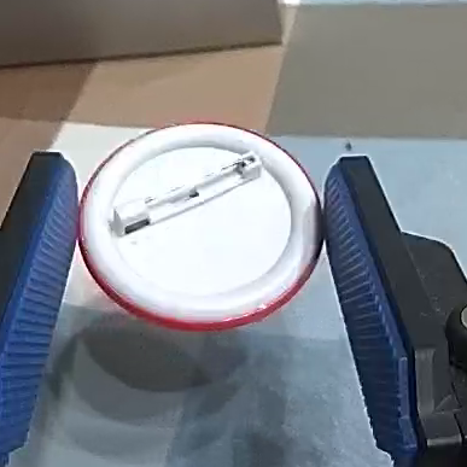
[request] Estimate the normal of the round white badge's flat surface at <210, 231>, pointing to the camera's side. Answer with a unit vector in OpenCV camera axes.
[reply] x=-0.01, y=-0.45, z=-0.89
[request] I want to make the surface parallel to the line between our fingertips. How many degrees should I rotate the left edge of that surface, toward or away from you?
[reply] Turn it 2 degrees toward me
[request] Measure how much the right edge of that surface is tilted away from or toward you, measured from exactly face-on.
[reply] 2 degrees toward
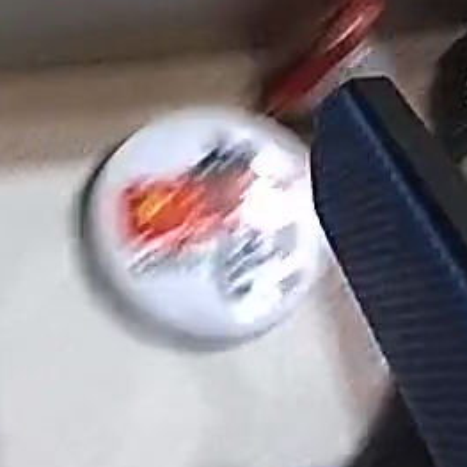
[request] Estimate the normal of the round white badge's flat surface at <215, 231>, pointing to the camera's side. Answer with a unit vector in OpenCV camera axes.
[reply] x=0.39, y=-0.23, z=-0.89
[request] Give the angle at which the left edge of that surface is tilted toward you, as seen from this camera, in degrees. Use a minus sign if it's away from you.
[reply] 23
